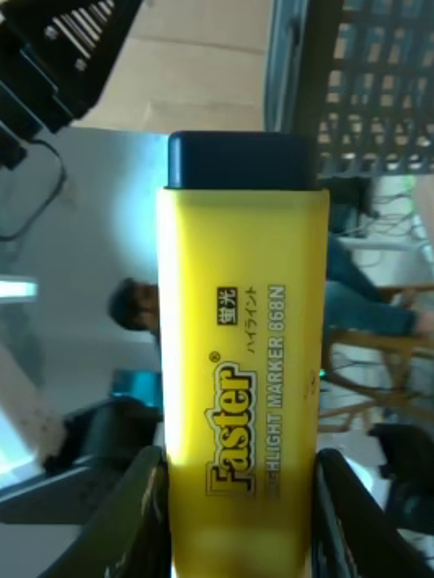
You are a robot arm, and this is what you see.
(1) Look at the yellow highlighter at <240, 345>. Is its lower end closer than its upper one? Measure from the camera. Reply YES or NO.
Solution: NO
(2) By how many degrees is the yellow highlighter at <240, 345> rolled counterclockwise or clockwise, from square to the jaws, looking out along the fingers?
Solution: 0°
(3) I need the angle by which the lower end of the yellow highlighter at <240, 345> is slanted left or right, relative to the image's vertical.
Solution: 0°
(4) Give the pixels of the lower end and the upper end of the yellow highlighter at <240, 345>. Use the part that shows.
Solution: <241, 577> and <239, 133>
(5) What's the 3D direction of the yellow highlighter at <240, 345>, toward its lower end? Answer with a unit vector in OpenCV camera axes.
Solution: [0.01, 0.98, 0.19]
